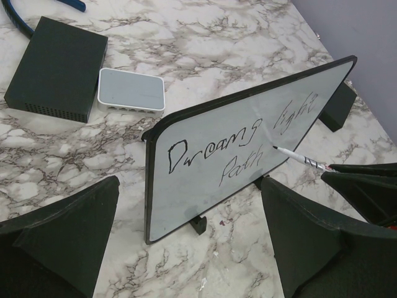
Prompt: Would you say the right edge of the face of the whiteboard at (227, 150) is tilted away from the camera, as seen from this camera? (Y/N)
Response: Y

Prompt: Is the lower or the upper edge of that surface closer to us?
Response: Upper

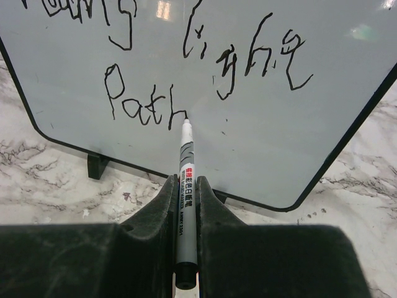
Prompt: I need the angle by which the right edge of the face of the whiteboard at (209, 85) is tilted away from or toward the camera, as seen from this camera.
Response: 16 degrees toward

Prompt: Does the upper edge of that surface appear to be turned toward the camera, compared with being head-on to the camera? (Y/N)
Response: Y

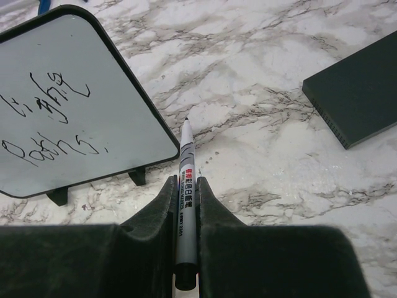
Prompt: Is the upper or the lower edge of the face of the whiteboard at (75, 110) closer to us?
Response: Upper

